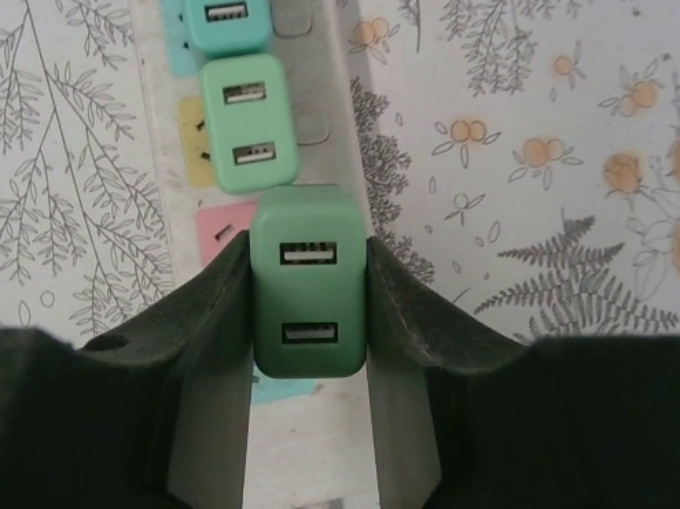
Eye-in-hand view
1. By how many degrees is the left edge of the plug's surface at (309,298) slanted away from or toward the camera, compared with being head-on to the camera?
toward the camera by 5 degrees
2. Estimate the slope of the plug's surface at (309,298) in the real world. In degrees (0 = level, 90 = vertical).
5 degrees
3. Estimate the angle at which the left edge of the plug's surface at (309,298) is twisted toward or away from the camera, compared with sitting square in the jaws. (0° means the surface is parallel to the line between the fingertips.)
toward the camera by 6 degrees
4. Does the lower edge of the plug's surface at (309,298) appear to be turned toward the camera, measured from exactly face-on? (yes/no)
no
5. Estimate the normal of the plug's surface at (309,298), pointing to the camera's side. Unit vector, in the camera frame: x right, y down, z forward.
x=0.14, y=0.22, z=-0.97
